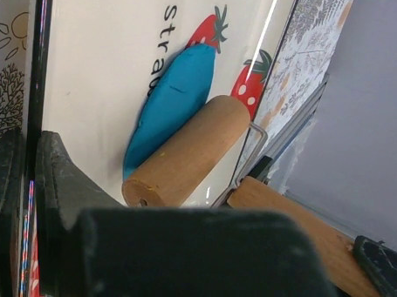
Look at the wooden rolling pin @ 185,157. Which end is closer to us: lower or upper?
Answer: The lower end.
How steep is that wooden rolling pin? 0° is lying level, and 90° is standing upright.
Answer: 0 deg.
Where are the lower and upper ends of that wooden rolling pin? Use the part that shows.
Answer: 133,210 and 240,101
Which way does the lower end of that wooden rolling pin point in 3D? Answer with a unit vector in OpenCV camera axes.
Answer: (-0.53, 0.58, -0.62)
